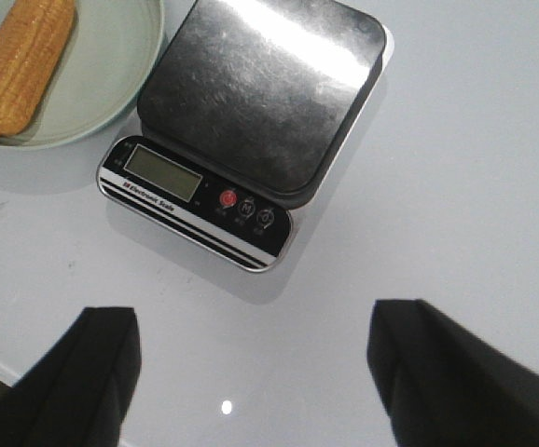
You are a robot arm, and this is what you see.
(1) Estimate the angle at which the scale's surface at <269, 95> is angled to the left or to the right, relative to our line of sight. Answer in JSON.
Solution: {"direction": "left", "degrees": 1}
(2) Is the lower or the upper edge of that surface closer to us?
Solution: lower
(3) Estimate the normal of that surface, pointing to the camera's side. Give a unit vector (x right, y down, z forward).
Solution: (-0.01, -0.20, -0.98)
